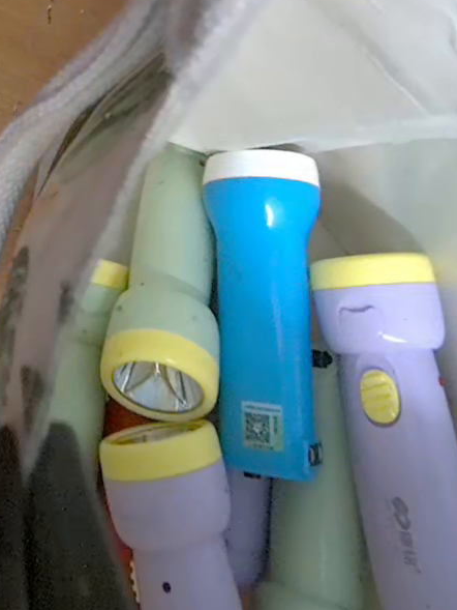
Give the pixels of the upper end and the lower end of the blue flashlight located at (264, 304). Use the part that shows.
(260, 149) and (268, 478)
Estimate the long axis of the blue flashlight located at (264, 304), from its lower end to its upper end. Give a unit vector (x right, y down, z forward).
[0.02, -0.95, -0.31]
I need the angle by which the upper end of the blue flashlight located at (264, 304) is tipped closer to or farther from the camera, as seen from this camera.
18° closer
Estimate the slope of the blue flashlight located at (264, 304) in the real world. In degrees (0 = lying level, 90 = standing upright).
23°
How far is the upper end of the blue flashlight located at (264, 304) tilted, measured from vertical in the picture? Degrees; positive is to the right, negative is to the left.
-1
